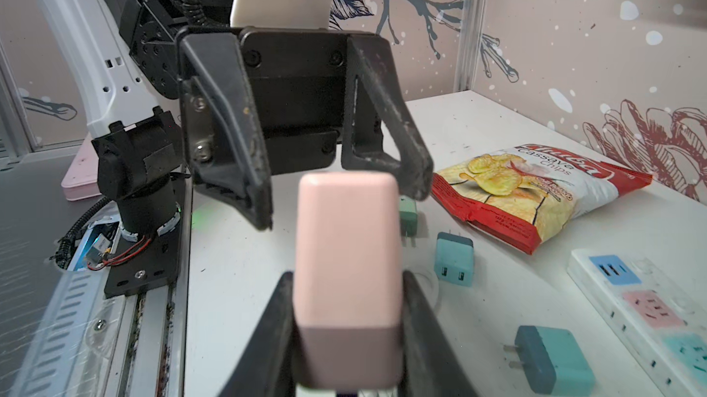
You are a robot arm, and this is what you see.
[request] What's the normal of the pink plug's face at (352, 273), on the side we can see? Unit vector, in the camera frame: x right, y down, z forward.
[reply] [0.05, 0.02, -1.00]
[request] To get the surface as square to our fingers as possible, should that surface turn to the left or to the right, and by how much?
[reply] turn it 2° left
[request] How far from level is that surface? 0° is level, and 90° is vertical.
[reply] 54°
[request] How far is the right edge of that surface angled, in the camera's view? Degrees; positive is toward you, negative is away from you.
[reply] -3
